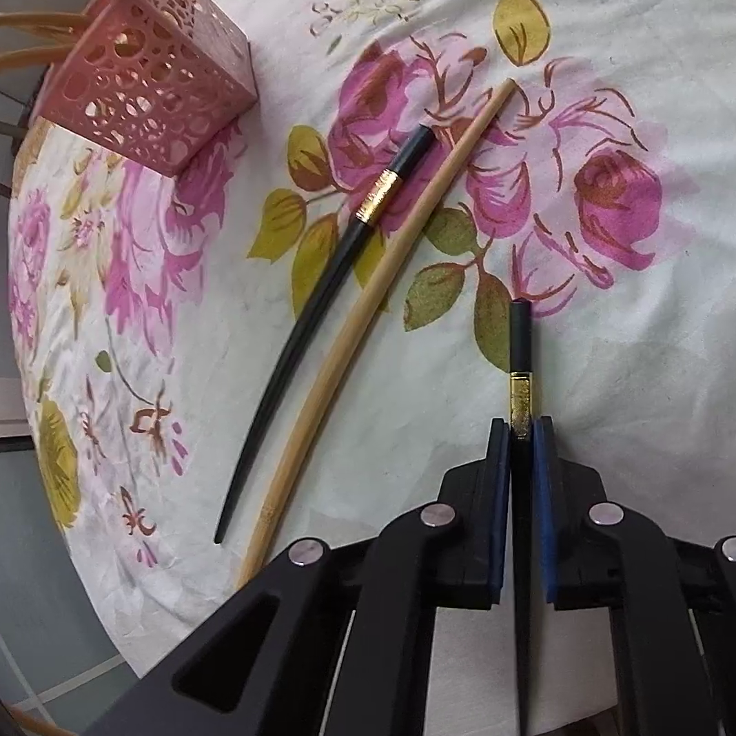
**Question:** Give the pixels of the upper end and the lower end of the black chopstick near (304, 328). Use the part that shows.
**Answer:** (428, 128) and (217, 543)

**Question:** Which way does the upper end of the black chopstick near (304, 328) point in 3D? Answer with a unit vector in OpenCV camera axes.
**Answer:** [0.48, -0.83, -0.28]

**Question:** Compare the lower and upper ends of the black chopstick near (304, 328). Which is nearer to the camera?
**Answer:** the upper end

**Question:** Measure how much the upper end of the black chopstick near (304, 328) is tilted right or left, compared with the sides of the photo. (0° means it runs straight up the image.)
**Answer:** 27 degrees right

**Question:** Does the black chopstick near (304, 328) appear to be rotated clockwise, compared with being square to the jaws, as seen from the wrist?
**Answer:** yes

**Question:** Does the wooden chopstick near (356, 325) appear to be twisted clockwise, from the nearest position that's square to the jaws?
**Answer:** yes

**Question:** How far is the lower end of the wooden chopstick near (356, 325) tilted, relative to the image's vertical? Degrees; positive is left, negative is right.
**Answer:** 28

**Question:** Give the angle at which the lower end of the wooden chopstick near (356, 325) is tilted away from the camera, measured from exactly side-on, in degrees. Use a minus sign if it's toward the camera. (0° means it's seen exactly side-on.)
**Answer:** 16

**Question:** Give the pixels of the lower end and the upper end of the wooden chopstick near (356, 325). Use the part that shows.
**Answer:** (245, 590) and (512, 80)

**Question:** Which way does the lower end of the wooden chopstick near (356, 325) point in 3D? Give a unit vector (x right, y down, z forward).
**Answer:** [-0.46, 0.85, 0.24]

